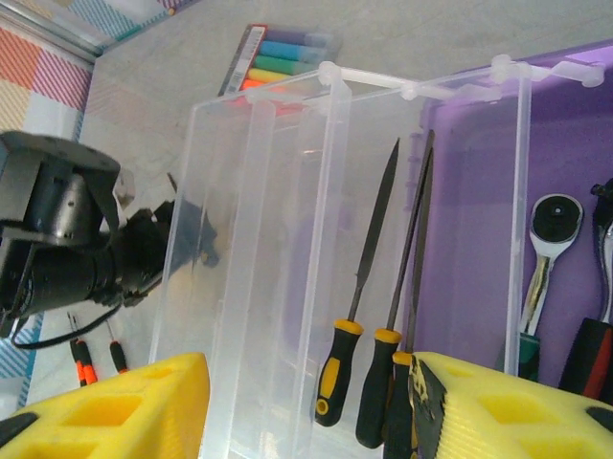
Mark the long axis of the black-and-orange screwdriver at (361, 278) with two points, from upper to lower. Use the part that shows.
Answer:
(398, 138) and (322, 425)
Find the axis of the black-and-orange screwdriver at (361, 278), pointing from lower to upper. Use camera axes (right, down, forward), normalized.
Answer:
(0.27, -0.95, 0.14)
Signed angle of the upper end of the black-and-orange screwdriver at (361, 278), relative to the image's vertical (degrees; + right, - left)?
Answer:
15
